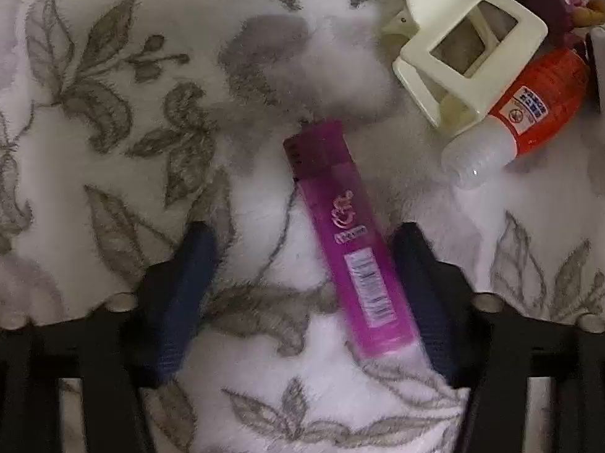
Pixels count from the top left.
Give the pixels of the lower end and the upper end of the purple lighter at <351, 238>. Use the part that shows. <393, 350> and <308, 126>
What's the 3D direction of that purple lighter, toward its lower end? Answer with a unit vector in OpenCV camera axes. x=0.35, y=0.93, z=0.07
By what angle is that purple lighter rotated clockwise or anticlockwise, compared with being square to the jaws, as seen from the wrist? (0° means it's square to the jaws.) anticlockwise by 23°
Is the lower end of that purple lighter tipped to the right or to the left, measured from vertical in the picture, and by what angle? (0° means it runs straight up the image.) right by 21°
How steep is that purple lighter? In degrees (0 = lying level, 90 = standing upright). 0°
